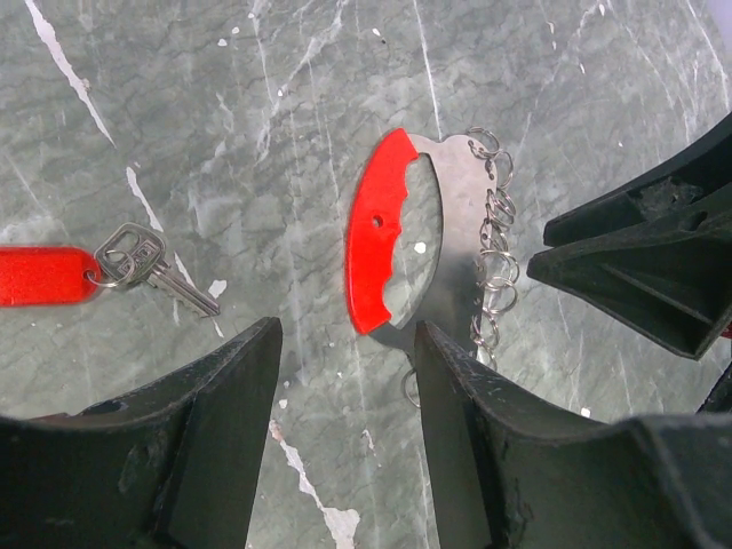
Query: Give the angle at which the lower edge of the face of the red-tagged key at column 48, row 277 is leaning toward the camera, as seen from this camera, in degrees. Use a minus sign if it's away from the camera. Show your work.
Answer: Normal (right, down, forward): x=0.44, y=-0.12, z=-0.89
Result: 7
